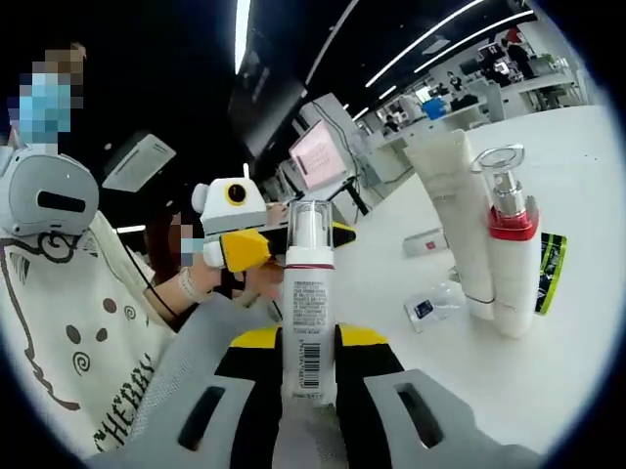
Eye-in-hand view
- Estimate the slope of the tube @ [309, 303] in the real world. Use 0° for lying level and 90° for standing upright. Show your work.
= Ends: upper [310, 201]; lower [308, 404]
Axis, lower to upper (right, down, forward): (0.01, -0.95, 0.32)
Up: (-0.57, -0.79, -0.23)
Result: 42°
